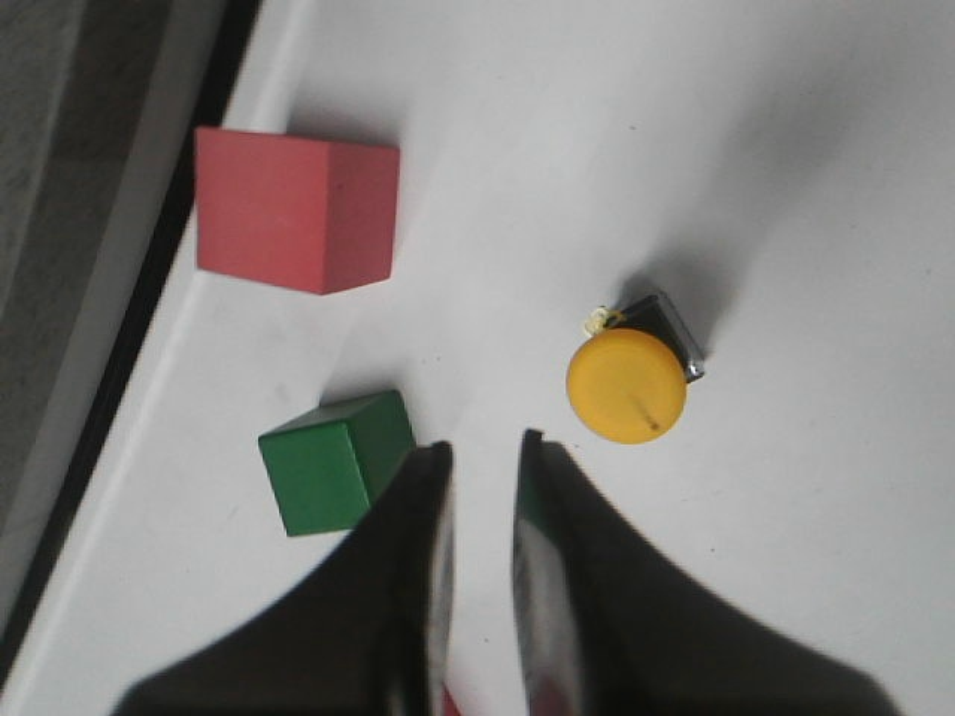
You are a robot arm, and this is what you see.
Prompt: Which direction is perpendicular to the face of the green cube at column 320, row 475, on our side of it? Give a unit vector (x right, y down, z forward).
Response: [-0.38, 0.23, -0.90]

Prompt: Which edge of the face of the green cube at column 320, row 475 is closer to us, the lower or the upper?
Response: The upper edge

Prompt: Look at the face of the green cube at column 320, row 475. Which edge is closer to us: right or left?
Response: The right edge

